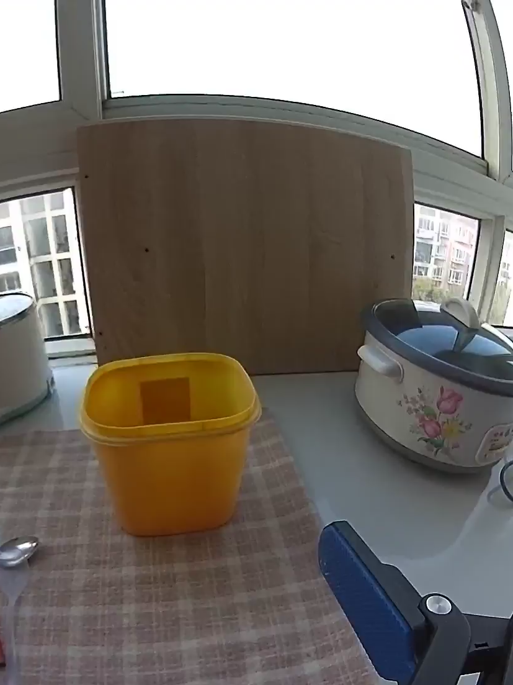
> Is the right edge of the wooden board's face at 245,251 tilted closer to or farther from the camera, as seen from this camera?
farther
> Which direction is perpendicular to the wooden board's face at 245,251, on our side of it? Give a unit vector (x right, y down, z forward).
(0.26, 0.27, -0.93)
